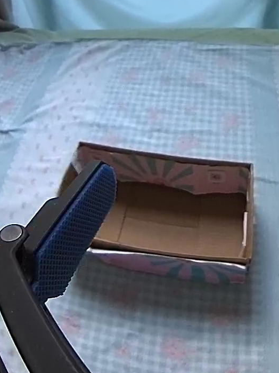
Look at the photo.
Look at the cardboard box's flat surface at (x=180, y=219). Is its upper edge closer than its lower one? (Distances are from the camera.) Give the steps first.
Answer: Normal (right, down, forward): [-0.23, -0.48, -0.85]
Result: no
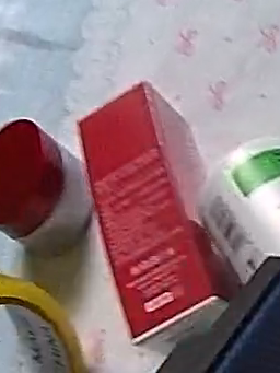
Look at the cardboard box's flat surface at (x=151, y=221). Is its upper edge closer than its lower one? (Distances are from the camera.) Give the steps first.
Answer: Normal (right, down, forward): [-0.54, -0.35, -0.76]
Result: no
